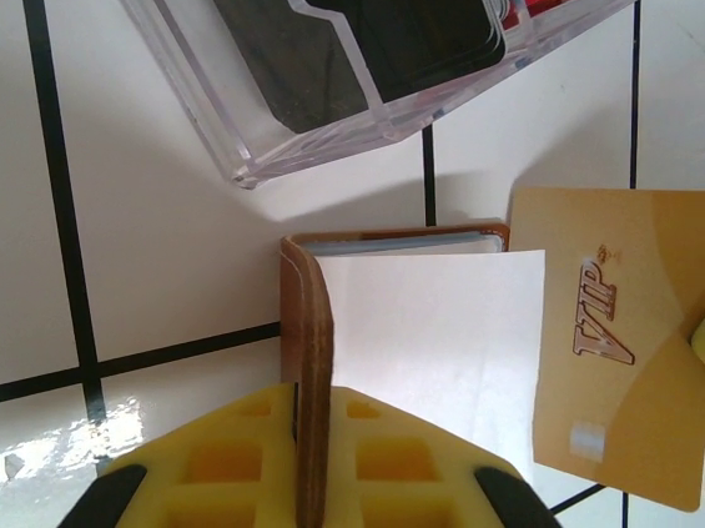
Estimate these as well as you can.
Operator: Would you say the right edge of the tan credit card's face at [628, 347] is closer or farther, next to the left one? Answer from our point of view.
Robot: closer
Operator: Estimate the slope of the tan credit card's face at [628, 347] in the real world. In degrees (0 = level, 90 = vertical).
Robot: 67°
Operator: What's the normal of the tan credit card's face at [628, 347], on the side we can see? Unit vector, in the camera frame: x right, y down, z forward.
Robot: [-0.58, 0.00, -0.82]
